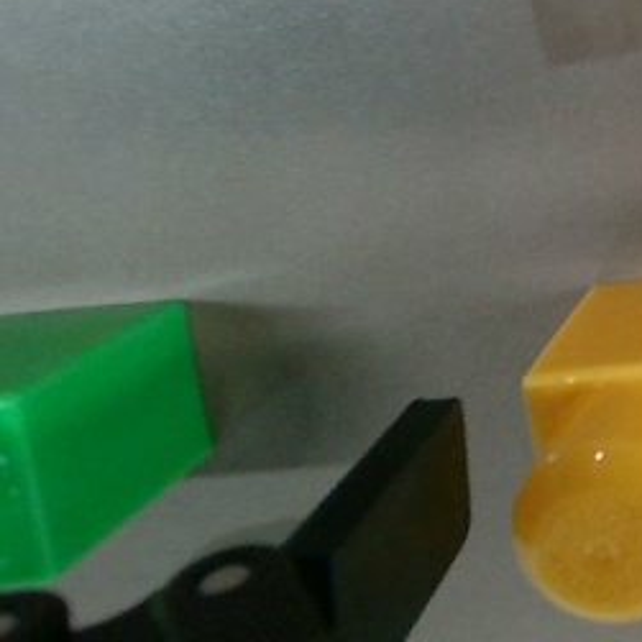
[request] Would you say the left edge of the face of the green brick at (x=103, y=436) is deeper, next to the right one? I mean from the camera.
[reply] nope
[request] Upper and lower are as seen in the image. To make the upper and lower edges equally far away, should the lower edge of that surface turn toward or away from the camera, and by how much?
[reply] turn it 3° away from the camera
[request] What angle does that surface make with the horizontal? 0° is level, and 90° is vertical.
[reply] 90°
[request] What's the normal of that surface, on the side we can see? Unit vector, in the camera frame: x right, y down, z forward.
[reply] (0.85, -0.08, -0.52)
